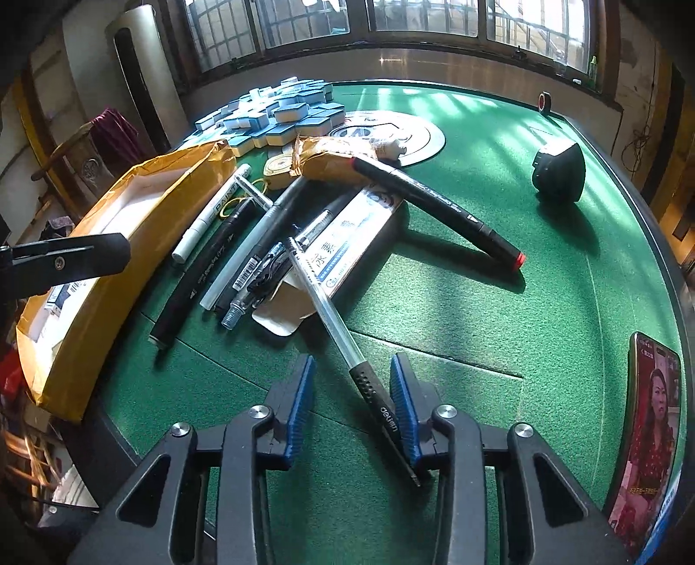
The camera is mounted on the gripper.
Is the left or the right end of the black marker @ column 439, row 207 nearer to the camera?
right
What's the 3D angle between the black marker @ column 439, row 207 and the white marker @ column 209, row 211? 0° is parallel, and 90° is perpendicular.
59 deg
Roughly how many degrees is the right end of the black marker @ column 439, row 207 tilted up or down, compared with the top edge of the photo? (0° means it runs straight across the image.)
down by 32 deg
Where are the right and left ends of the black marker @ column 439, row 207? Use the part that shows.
column 522, row 265 and column 350, row 159
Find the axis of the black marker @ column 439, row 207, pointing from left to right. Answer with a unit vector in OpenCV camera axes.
(0.74, 0.58, -0.34)
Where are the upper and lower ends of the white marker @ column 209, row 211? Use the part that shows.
column 247, row 164 and column 176, row 262
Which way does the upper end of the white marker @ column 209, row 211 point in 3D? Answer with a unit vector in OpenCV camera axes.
(0.19, -0.81, 0.56)
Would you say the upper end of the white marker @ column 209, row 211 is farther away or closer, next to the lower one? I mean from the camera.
farther away
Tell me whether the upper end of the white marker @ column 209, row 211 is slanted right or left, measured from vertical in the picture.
right
